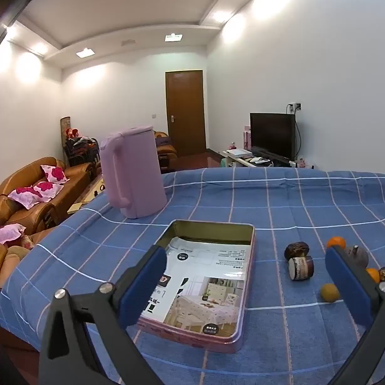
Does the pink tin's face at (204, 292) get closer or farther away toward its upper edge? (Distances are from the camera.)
Farther away.
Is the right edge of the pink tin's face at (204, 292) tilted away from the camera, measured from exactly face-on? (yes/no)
No.
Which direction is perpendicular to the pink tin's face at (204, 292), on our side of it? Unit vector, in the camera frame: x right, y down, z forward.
[-0.13, -0.91, -0.39]
